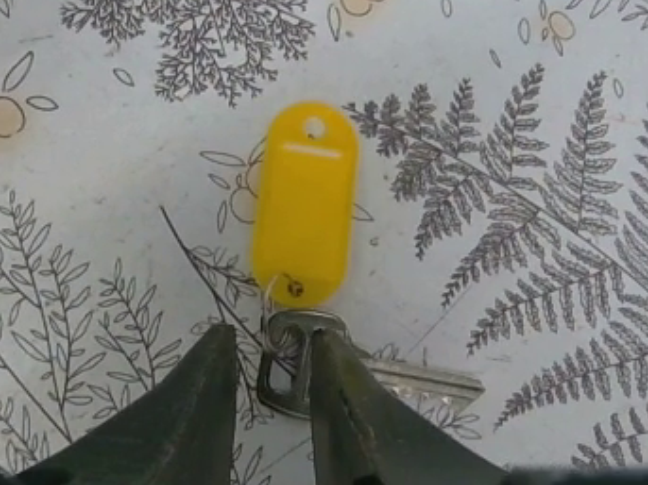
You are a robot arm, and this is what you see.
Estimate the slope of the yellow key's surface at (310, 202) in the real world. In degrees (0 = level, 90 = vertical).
5 degrees
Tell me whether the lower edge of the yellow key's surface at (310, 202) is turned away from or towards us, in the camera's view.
towards us
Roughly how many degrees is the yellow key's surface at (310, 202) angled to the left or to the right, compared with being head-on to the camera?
10 degrees to the right
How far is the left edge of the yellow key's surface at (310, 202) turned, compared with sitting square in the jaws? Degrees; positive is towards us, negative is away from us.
8
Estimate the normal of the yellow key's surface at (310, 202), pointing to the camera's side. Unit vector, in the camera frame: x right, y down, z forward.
x=0.18, y=-0.26, z=-0.95
